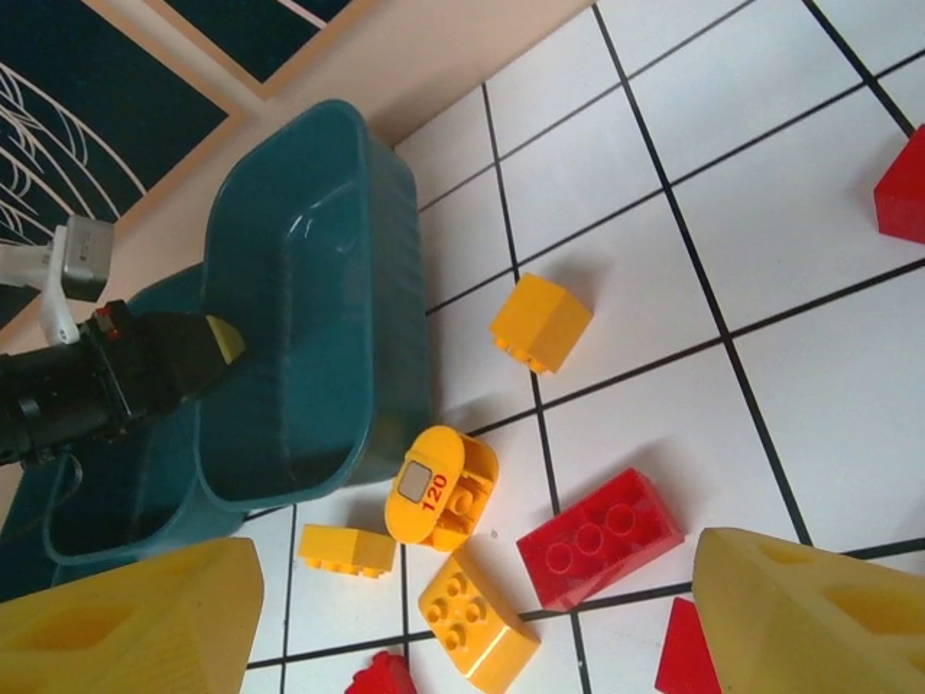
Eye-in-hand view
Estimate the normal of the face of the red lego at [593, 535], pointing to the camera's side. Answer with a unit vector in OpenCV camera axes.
[-0.58, -0.36, -0.73]

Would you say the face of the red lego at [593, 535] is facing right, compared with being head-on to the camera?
no

